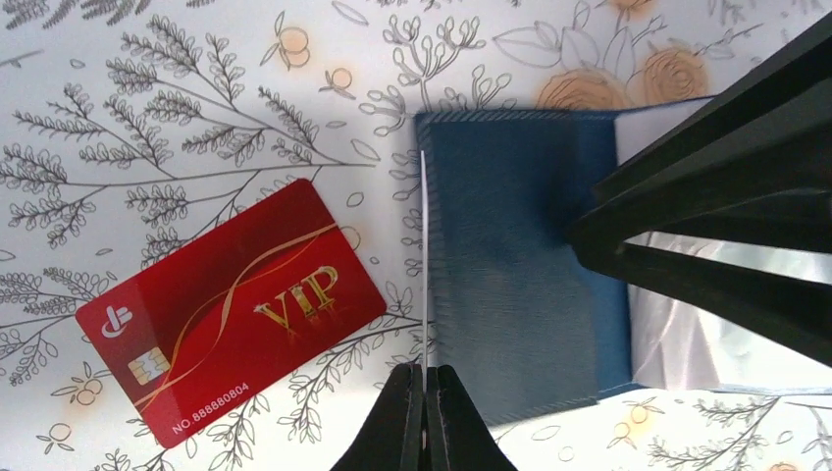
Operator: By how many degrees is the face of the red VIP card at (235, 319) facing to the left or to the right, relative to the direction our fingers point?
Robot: right by 9°
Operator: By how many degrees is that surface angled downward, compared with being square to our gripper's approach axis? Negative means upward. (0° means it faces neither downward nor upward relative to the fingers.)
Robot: -26
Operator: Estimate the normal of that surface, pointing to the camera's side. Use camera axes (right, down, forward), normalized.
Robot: x=0.12, y=-0.01, z=-0.99
